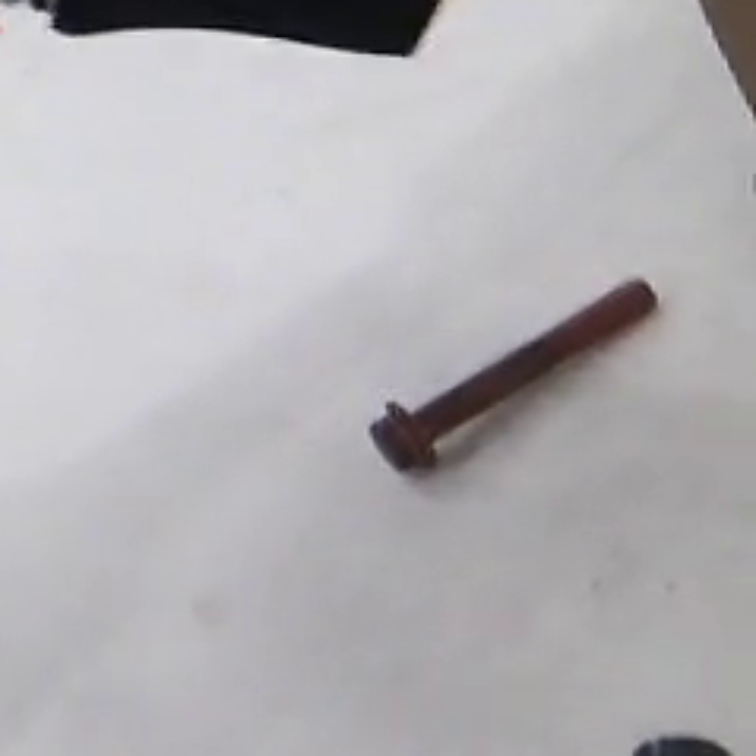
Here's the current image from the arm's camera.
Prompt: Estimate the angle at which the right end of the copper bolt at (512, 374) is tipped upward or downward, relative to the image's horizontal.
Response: upward by 31°

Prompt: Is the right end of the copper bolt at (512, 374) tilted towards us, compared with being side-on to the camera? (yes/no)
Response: no

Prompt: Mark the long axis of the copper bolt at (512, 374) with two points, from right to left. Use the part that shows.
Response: (654, 290) and (380, 452)

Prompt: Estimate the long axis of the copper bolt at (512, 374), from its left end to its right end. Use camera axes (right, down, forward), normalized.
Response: [0.83, -0.53, 0.16]

